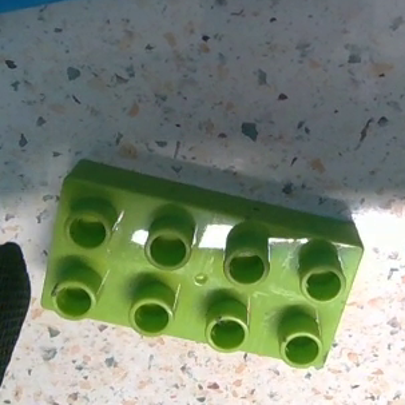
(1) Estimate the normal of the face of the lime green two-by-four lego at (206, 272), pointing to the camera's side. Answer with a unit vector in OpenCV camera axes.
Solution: [-0.08, 0.43, -0.90]
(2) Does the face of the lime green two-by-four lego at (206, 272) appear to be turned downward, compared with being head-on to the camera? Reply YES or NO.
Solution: YES
